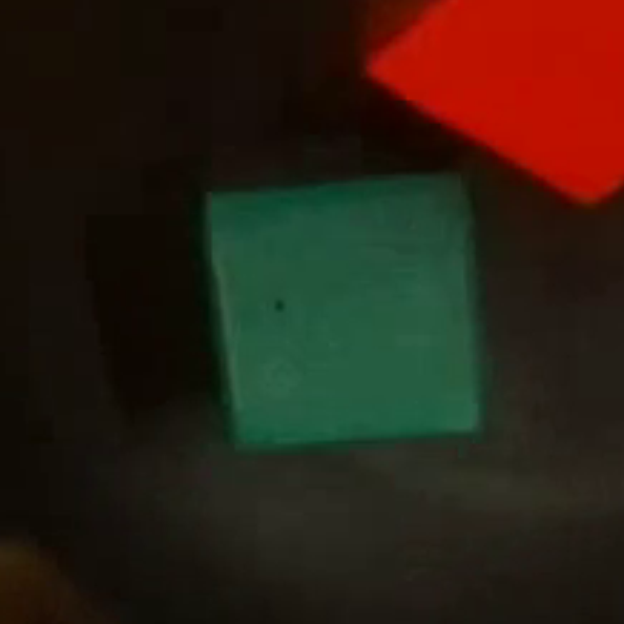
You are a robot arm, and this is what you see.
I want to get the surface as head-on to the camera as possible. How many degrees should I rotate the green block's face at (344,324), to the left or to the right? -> turn it right by 1 degree
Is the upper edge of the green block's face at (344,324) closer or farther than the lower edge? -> closer
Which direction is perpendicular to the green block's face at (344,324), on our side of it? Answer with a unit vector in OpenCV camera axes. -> (-0.04, 0.34, -0.94)
